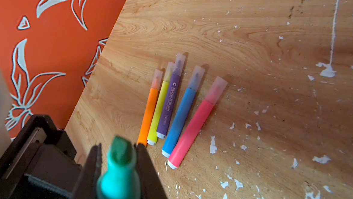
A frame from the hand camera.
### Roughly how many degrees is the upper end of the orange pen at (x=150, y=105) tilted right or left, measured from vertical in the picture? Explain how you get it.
Ends: upper (x=160, y=69); lower (x=141, y=144)
Result: 14° right

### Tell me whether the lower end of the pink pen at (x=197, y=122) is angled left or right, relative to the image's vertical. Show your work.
Ends: lower (x=170, y=167); upper (x=223, y=79)
Result: Left

